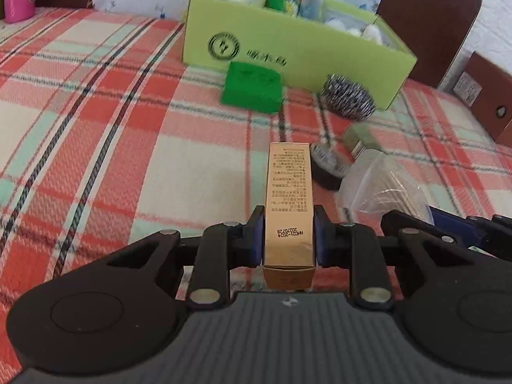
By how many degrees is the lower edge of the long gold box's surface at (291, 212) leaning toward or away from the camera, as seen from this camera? 37° toward.
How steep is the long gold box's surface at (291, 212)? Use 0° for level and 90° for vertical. 19°.
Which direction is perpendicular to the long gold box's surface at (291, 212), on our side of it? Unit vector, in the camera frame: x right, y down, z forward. [-0.09, -0.65, -0.75]
